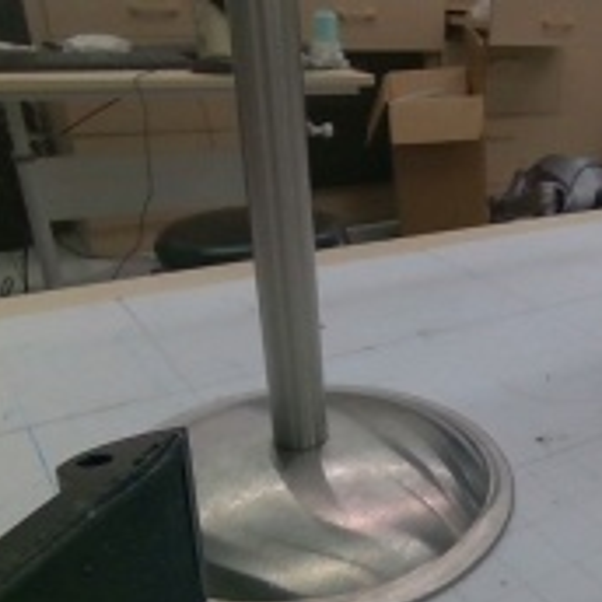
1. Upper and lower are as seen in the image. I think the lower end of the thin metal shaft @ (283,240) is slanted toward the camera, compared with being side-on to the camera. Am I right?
No
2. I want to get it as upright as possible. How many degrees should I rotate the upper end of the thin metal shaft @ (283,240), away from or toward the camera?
0°
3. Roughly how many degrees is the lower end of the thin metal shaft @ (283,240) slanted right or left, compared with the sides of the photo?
5° right
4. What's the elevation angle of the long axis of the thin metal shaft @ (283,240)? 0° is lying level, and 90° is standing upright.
89°
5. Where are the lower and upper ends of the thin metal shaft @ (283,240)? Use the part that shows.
(303,450) and (261,2)
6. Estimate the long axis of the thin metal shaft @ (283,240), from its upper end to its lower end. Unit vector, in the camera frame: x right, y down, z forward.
(0.07, 0.93, 0.35)
